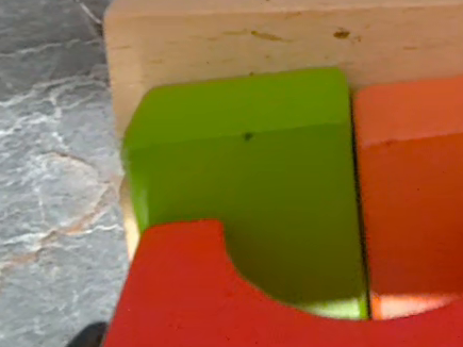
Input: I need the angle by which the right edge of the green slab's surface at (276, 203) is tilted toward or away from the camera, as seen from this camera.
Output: Toward the camera by 3°
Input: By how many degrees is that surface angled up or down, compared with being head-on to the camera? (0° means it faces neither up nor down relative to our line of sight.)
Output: Down by 31°
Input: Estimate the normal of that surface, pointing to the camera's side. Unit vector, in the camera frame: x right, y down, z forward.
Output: x=-0.10, y=0.48, z=-0.87
